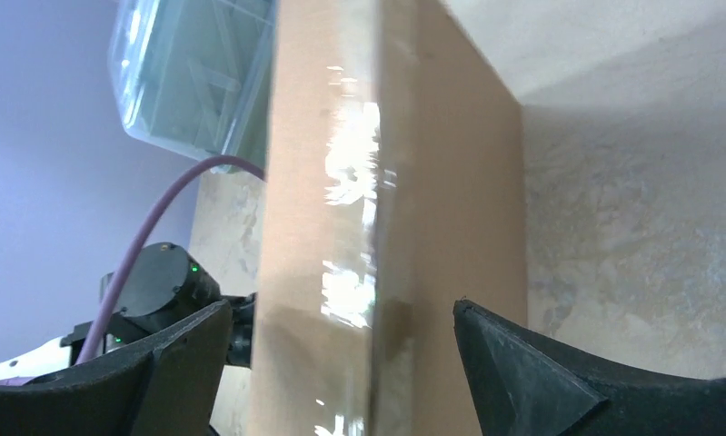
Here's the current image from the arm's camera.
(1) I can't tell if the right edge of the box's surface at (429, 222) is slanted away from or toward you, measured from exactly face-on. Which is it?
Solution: Away.
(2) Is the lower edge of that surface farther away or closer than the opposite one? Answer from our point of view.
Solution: Closer.
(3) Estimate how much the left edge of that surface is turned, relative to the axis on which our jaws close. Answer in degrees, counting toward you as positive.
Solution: 51
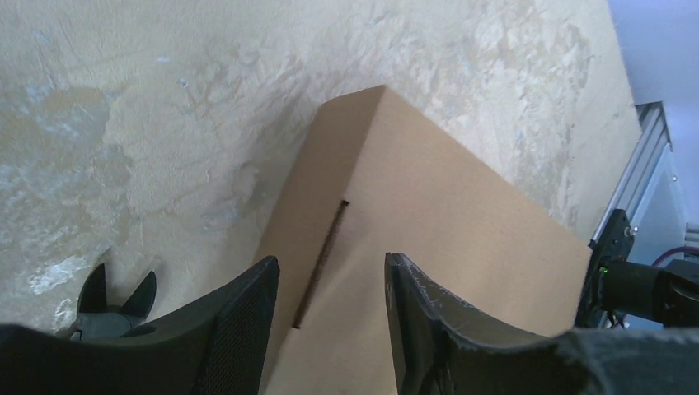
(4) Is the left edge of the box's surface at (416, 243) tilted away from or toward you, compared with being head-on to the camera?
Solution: Toward.
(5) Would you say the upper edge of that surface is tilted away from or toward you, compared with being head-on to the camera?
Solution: Toward.
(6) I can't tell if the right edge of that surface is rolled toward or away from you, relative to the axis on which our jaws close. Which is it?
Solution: Away.
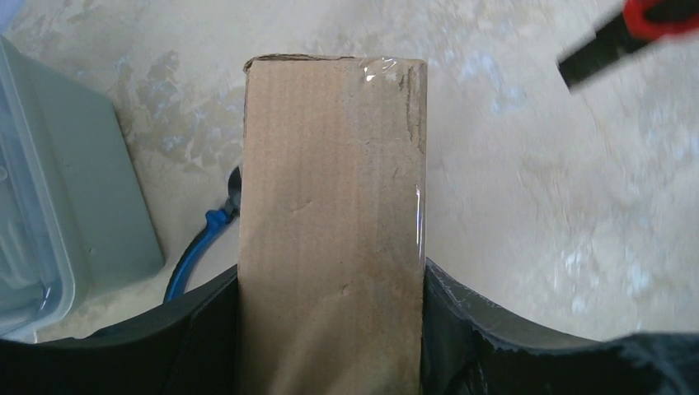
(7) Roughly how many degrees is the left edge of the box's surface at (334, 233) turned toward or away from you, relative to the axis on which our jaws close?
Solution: Away by 5 deg.
